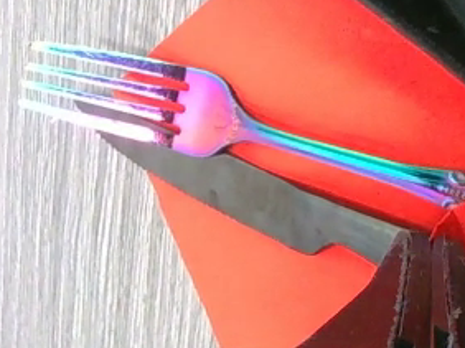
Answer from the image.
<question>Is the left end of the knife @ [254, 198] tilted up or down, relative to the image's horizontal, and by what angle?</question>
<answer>Up by 21°</answer>
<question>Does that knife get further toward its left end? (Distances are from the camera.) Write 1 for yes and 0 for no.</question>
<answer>1</answer>
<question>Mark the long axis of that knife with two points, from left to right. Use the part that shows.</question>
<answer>[99, 138] and [394, 252]</answer>
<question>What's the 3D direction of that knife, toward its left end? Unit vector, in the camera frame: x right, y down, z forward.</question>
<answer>(-0.66, -0.26, 0.70)</answer>
